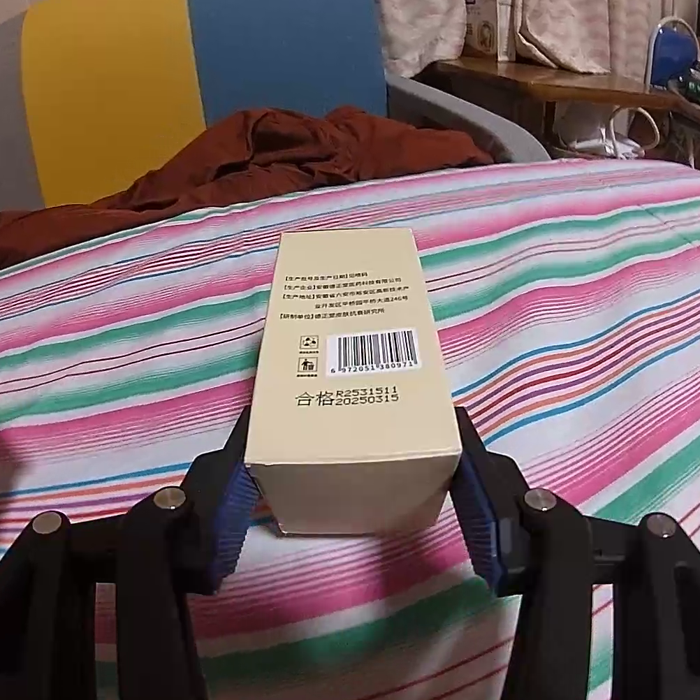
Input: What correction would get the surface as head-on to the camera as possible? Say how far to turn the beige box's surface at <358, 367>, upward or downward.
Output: turn it 39 degrees down
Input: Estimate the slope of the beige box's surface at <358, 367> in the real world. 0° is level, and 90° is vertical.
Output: 3 degrees
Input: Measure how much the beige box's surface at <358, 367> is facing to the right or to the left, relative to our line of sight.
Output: 3 degrees left
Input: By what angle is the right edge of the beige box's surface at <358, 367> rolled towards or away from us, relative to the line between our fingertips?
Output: 3 degrees towards
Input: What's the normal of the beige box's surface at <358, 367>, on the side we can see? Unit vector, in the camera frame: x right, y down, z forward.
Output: x=-0.06, y=-0.67, z=-0.74
